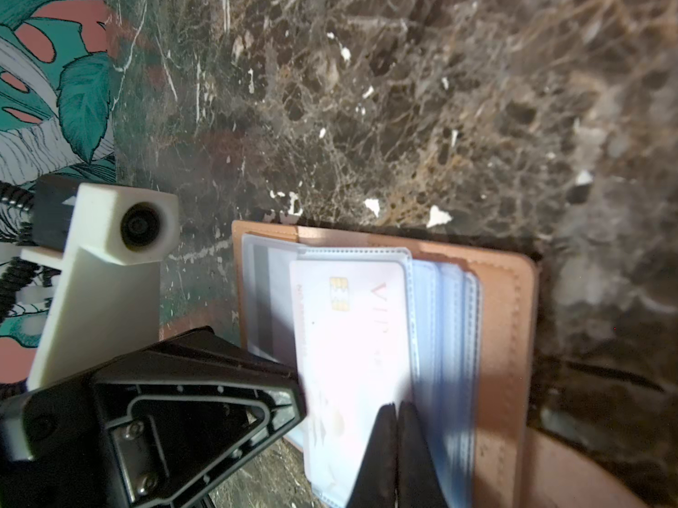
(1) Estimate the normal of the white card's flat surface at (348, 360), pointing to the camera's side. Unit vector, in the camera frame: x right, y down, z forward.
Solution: x=-0.71, y=0.10, z=-0.70
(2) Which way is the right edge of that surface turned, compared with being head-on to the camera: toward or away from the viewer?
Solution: Toward.
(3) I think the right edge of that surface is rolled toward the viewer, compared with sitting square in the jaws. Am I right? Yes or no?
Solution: Yes.
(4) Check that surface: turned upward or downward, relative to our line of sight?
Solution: Down.
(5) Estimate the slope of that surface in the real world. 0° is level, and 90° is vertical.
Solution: 7°.
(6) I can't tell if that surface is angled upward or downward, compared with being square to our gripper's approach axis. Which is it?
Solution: Up.
